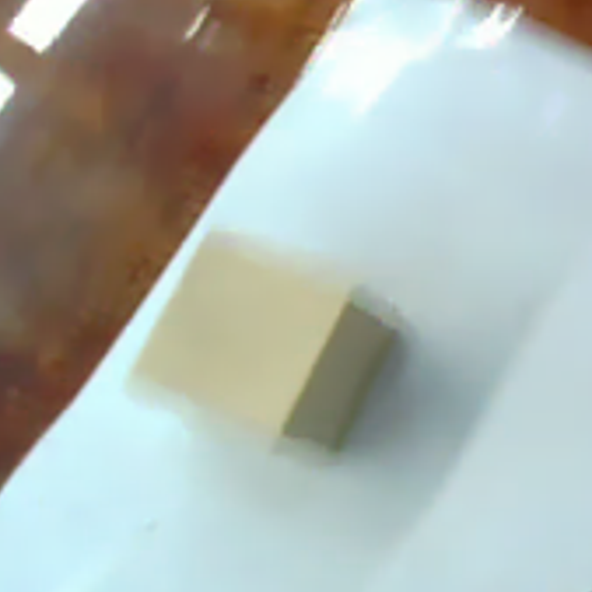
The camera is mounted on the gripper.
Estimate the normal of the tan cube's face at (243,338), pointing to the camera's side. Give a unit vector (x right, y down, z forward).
[-0.32, -0.22, -0.92]
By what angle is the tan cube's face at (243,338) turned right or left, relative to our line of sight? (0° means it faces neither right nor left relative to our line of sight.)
21 degrees left
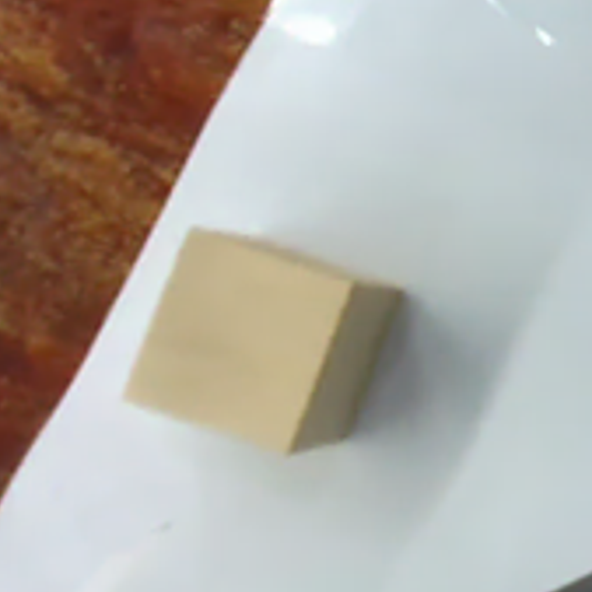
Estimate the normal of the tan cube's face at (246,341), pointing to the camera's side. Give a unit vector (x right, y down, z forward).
[-0.33, 0.03, -0.94]
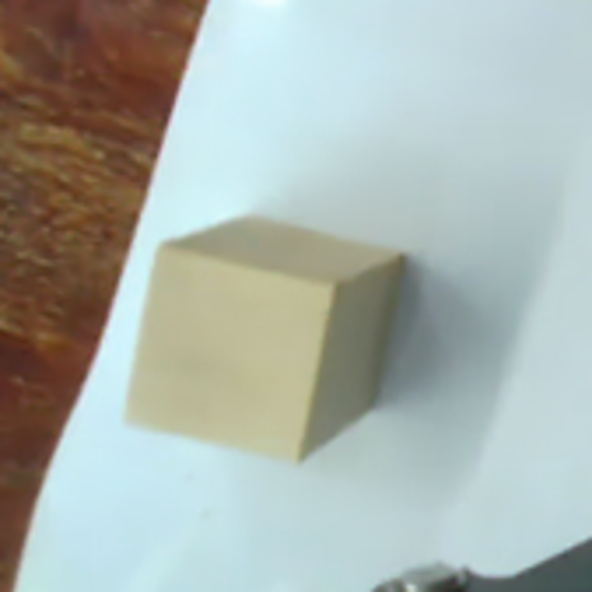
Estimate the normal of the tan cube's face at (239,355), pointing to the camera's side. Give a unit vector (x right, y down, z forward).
[-0.38, 0.23, -0.89]
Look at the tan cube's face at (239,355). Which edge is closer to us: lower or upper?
the upper edge
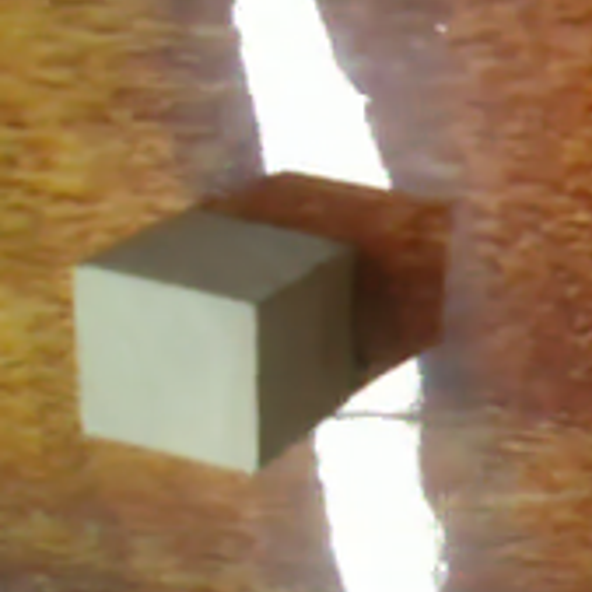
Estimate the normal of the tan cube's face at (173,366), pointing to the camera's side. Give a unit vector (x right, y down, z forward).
[-0.47, 0.32, -0.82]
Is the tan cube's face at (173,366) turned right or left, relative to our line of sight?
left
